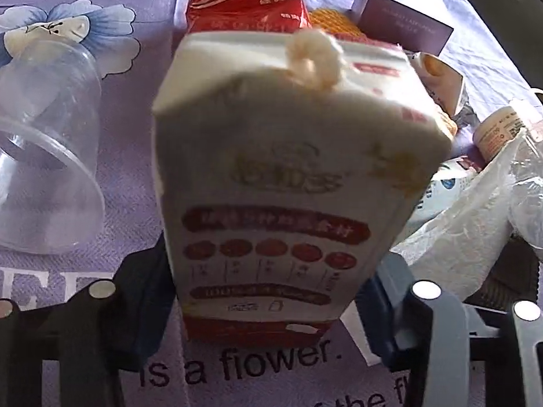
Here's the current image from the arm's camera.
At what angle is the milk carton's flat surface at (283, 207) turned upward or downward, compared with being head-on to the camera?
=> Downward by 49°
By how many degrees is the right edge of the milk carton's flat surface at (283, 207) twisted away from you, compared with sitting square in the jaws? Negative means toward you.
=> -2
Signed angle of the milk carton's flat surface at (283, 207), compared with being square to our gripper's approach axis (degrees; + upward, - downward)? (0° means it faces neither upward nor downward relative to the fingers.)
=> -22
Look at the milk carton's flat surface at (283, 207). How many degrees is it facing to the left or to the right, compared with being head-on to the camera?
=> To the right by 2°
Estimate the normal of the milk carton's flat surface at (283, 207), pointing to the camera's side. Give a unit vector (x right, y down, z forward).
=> x=0.00, y=0.75, z=-0.66
